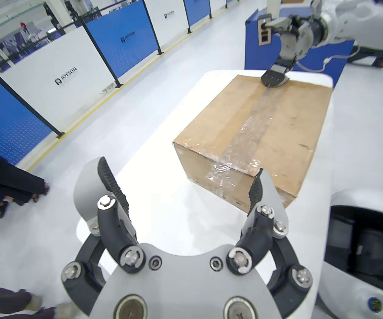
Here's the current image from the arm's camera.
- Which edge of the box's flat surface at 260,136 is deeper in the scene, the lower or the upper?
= upper
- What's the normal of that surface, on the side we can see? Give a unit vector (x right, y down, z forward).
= [-0.19, -0.61, -0.77]
